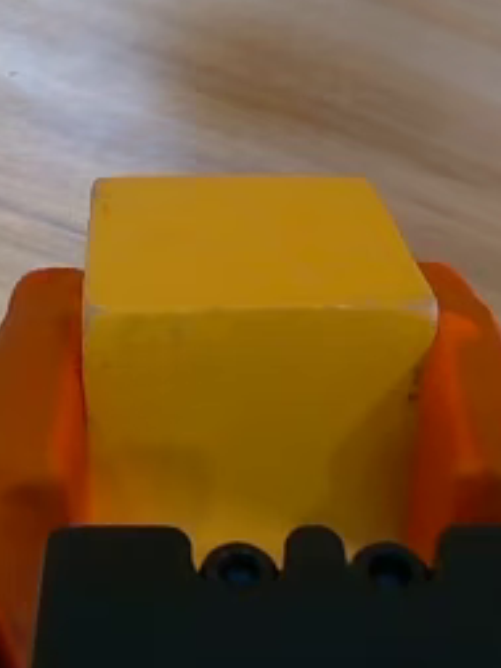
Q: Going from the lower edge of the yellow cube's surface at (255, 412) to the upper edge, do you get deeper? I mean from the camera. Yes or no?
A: no
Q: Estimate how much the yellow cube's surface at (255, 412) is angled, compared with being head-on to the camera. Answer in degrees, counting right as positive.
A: 8
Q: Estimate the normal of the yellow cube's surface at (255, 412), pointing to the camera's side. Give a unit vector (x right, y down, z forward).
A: x=0.11, y=0.52, z=-0.85
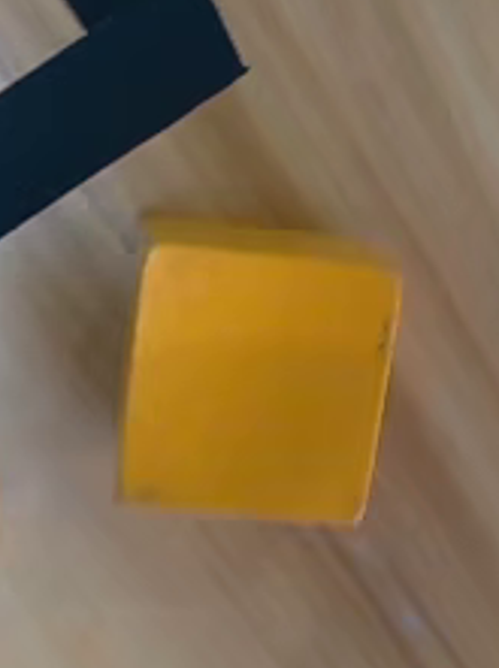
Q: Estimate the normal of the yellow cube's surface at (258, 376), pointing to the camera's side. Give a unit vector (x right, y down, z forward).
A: x=0.10, y=0.22, z=-0.97
